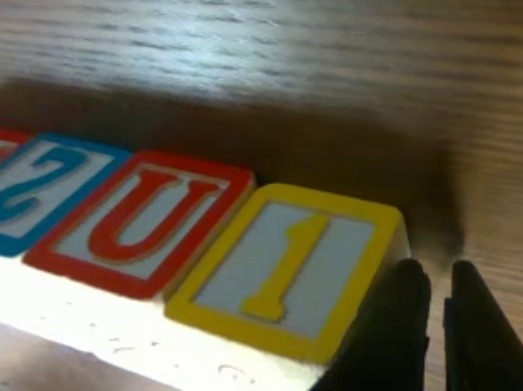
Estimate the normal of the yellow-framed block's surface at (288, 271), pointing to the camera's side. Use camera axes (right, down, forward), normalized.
[-0.28, -0.67, -0.69]
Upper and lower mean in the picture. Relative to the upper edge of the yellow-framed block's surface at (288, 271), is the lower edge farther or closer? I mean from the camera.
Closer
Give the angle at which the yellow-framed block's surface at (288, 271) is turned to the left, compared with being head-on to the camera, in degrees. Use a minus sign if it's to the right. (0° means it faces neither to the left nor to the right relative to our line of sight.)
18
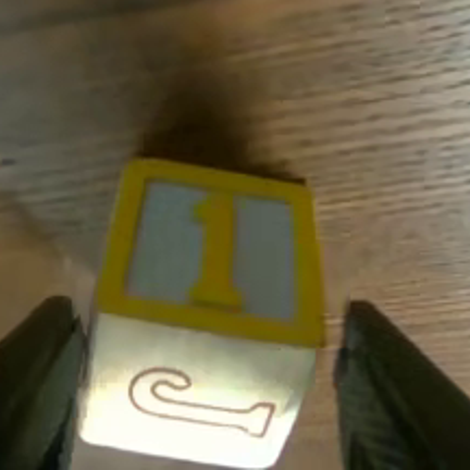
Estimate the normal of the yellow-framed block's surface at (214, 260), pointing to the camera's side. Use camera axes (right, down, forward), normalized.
[0.15, -0.61, -0.77]
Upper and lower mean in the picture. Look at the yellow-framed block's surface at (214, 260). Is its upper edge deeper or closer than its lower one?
Deeper
